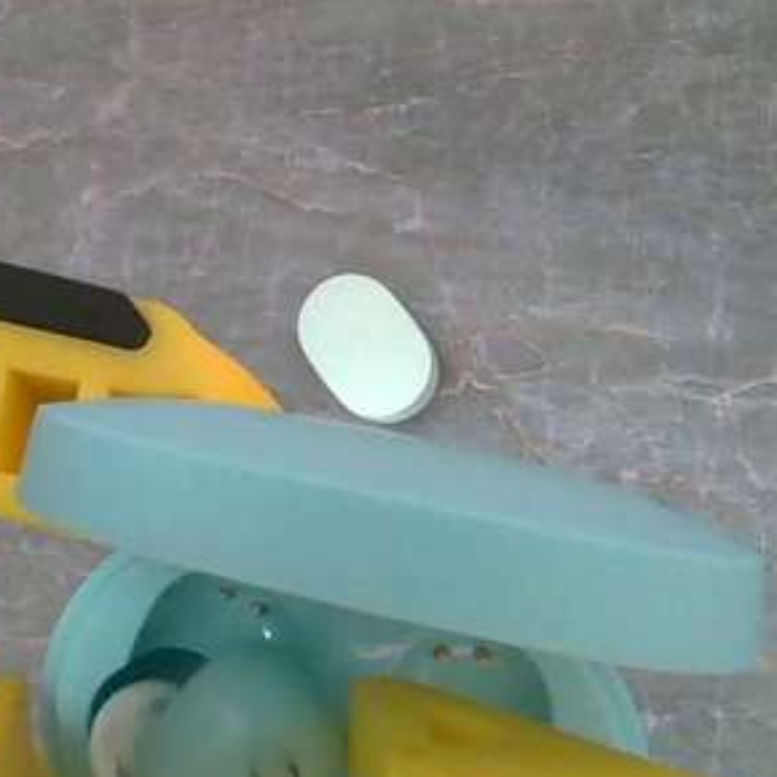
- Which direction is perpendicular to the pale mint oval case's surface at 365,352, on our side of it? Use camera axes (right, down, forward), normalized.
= (-0.23, -0.16, -0.96)
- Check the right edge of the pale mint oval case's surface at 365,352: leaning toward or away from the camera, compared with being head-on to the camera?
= Toward the camera.
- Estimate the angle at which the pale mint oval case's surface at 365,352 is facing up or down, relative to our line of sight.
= 11 degrees up.
